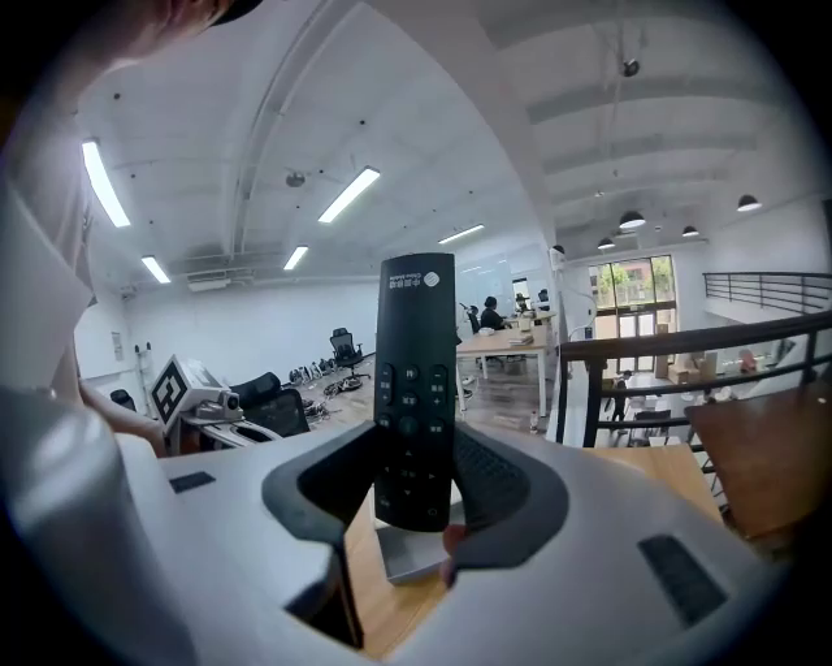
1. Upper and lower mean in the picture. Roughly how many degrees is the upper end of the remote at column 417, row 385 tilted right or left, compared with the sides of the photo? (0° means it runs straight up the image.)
0 deg
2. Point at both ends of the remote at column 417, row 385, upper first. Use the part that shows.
column 417, row 253 and column 416, row 531
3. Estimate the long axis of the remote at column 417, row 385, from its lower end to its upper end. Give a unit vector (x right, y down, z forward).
[0.01, -0.99, 0.13]
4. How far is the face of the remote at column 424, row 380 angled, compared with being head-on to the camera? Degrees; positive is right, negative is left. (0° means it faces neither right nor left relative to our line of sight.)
-4
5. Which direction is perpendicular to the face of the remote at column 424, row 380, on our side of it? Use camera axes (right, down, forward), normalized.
[-0.12, -0.13, -0.98]
